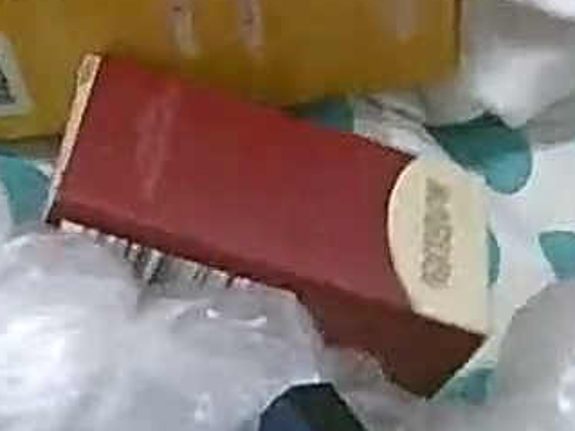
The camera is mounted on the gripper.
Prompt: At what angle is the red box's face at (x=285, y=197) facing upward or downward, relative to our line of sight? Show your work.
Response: Normal (right, down, forward): [0.34, -0.54, -0.77]
Result: 36° upward

